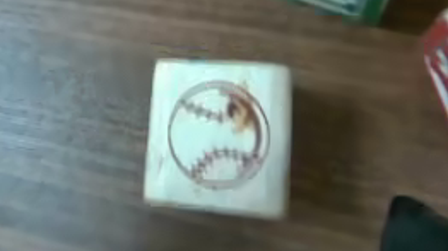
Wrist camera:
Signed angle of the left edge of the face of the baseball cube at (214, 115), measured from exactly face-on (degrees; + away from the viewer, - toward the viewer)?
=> 7
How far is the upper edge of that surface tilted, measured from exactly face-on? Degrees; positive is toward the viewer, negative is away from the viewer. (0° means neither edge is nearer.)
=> -4
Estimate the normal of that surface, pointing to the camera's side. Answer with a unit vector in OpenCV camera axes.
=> [-0.10, -0.05, -0.99]
